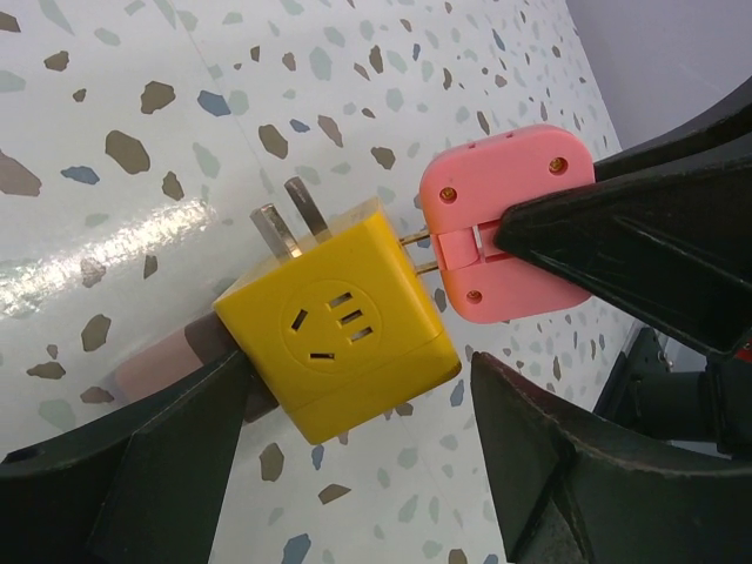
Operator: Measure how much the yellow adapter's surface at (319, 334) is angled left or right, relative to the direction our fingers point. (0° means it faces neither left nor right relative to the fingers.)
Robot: right by 1°
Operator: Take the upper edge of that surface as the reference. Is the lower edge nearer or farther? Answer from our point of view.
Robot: farther
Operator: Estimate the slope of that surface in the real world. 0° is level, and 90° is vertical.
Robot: 48°
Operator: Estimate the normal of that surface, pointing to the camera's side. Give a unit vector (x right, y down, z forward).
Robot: x=0.01, y=0.26, z=-0.96
